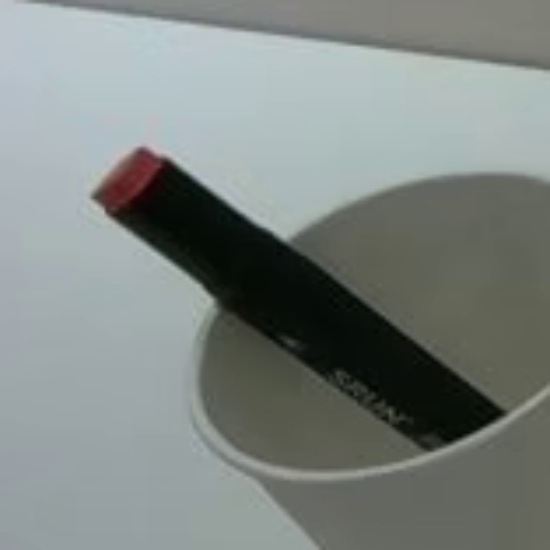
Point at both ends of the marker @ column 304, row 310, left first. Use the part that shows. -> column 111, row 172 and column 481, row 436
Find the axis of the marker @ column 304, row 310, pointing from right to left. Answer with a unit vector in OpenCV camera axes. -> (-0.75, -0.60, -0.26)
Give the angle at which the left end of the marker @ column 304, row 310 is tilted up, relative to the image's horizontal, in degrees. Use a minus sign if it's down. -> 36
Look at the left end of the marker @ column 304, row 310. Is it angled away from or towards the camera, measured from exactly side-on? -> towards the camera
